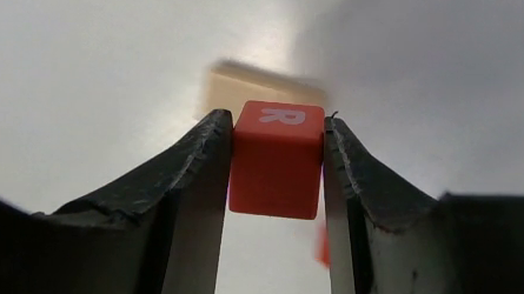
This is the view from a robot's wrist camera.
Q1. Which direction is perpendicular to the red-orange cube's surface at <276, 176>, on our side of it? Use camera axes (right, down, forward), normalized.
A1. (-0.19, 0.47, -0.86)

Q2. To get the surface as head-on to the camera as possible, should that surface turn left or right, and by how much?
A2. Turn it 11° right.

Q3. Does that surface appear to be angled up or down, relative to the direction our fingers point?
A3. Up.

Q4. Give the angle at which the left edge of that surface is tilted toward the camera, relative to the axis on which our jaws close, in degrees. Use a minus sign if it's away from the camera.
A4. -7

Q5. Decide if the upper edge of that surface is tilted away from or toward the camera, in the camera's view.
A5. Toward.

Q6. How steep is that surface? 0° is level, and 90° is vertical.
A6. 9°.

